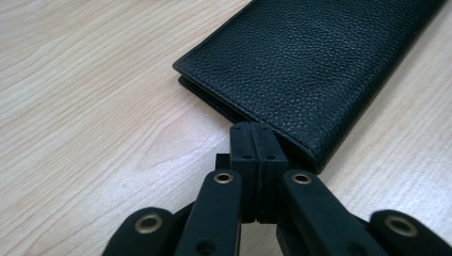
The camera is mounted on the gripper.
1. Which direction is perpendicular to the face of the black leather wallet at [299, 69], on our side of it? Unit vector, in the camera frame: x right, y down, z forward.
[-0.11, -0.47, -0.88]
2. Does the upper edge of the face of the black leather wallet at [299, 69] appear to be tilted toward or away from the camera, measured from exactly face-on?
Away.
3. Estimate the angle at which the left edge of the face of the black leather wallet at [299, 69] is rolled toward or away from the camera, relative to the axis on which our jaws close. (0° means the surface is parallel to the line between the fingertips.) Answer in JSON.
{"direction": "away", "degrees": 6}
